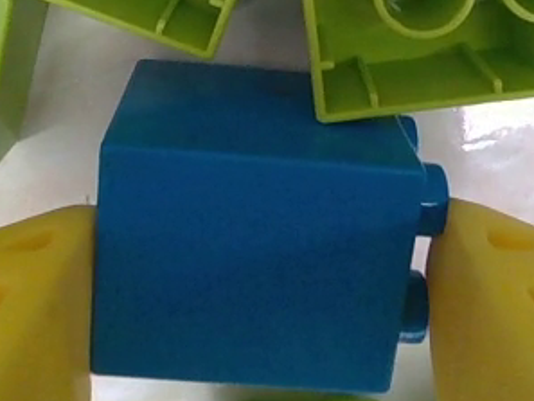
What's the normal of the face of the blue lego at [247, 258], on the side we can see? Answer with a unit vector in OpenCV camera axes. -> (0.03, 0.48, -0.88)
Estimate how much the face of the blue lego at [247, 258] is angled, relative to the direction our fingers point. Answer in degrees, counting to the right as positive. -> 2
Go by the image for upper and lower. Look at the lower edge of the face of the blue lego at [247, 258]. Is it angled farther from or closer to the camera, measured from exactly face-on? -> farther from the camera
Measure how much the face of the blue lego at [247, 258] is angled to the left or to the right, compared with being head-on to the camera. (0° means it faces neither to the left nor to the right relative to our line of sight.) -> 0 degrees
